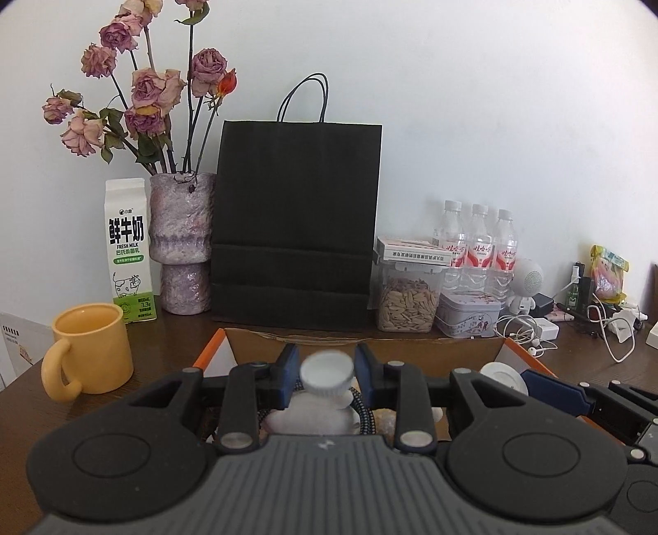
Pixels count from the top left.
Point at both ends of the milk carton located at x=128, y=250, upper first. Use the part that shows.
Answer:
x=125, y=178 and x=138, y=322
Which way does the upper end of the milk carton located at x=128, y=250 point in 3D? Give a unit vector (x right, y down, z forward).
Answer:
[0.02, -0.97, -0.22]
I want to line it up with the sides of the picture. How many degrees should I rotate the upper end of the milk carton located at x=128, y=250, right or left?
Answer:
Turn it right by 5°
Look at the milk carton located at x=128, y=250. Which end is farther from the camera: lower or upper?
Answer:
Lower
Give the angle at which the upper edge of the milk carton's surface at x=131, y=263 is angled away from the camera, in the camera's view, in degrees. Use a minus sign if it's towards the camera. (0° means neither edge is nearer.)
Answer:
-11
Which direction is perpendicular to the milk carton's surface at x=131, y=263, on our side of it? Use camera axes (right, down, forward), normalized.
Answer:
[0.63, 0.21, -0.75]
